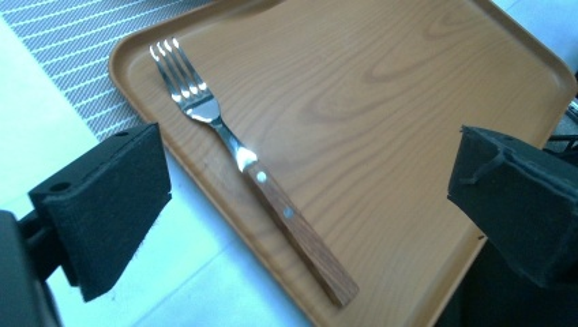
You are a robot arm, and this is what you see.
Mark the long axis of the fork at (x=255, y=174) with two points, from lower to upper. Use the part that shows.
(x=352, y=299) and (x=154, y=42)

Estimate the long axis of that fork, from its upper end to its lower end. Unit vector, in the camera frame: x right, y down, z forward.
x=0.62, y=0.77, z=-0.16

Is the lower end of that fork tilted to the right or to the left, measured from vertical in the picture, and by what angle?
right by 38 degrees

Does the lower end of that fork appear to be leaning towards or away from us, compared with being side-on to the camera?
towards

